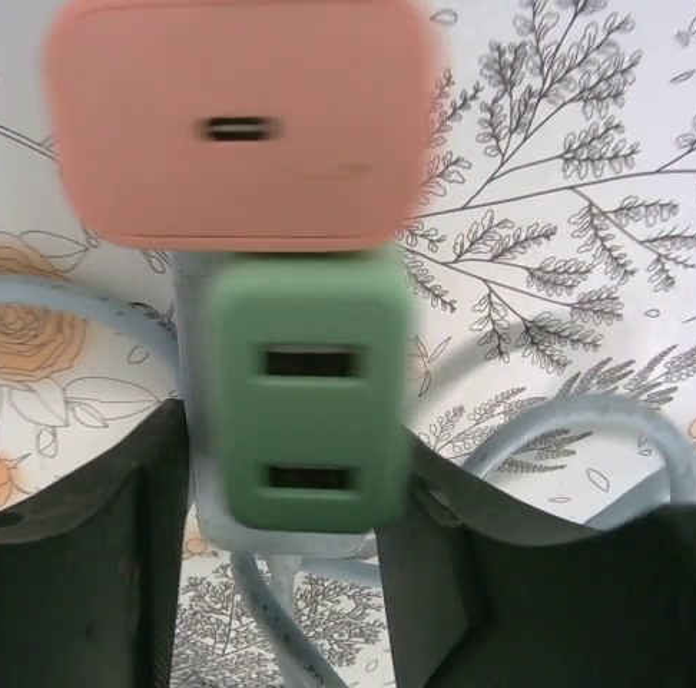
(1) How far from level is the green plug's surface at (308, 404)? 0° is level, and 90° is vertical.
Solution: 6°
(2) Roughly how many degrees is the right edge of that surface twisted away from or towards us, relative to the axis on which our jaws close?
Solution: towards us by 1°
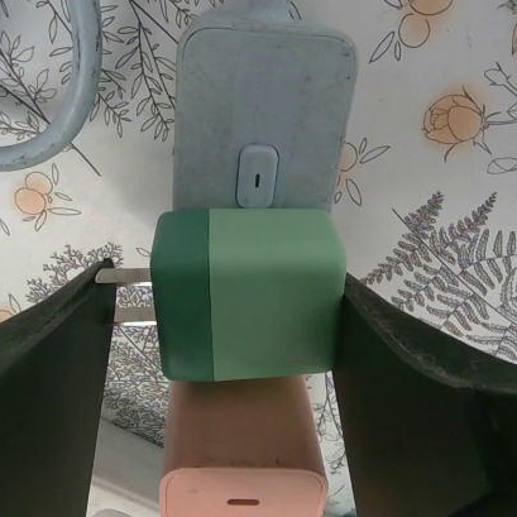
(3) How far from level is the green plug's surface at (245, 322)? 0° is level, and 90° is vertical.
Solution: 6°
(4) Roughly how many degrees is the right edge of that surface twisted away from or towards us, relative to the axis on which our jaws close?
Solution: away from us by 1°
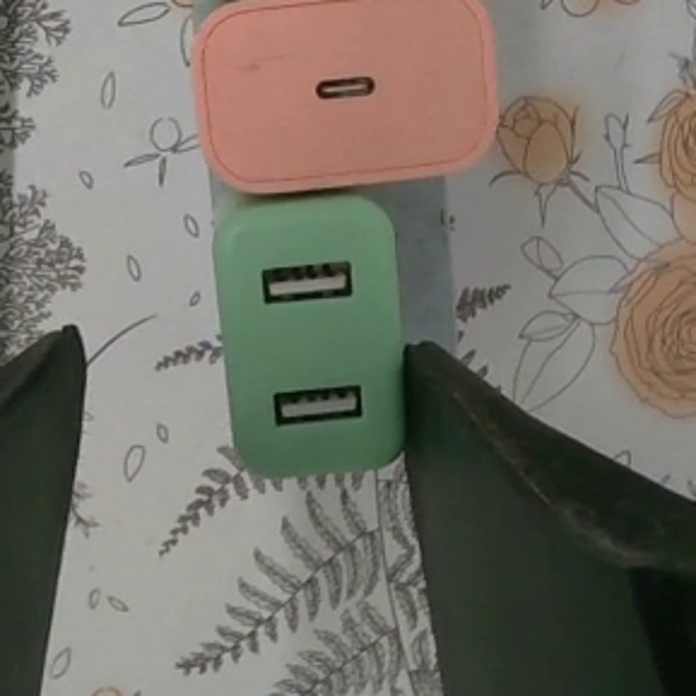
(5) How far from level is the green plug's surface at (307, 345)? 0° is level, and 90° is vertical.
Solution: 2°
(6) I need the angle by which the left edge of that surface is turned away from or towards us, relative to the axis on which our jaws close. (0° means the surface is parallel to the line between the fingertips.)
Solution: 0°
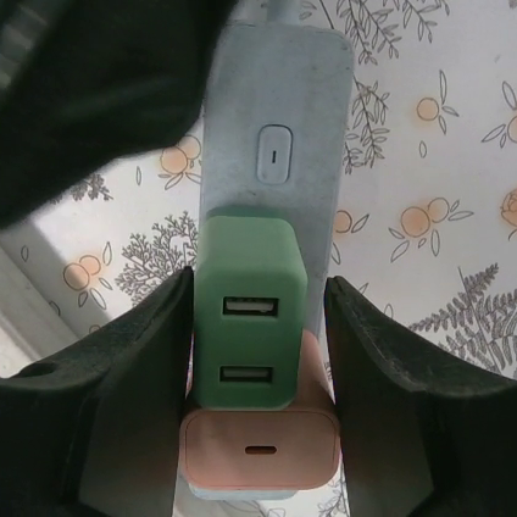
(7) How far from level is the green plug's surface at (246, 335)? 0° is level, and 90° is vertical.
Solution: 4°
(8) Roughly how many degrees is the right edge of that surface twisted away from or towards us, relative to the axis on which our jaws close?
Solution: away from us by 6°
